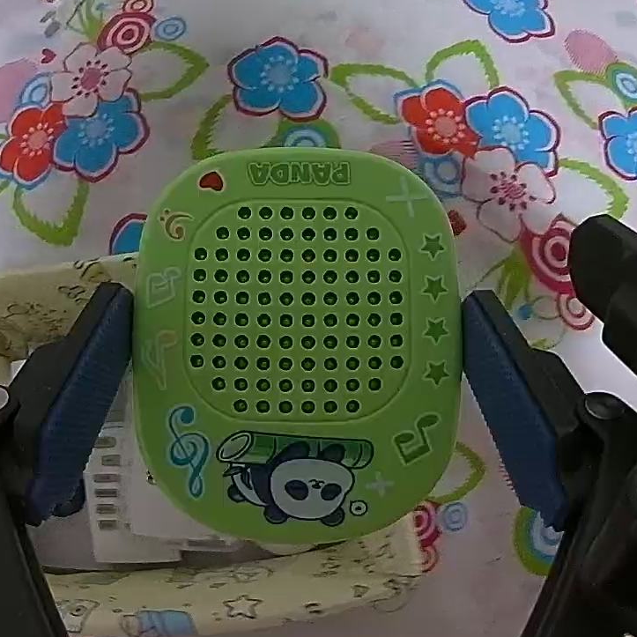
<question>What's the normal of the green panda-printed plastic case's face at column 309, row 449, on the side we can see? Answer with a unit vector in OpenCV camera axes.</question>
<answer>[0.04, -0.04, -1.00]</answer>
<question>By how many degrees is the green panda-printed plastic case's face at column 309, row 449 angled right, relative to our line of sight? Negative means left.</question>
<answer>2</answer>
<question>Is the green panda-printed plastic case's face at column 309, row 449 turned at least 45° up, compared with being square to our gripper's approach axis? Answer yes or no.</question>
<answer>no</answer>
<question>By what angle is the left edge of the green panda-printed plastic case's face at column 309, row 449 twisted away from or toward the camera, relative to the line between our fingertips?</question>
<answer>1° away from the camera</answer>
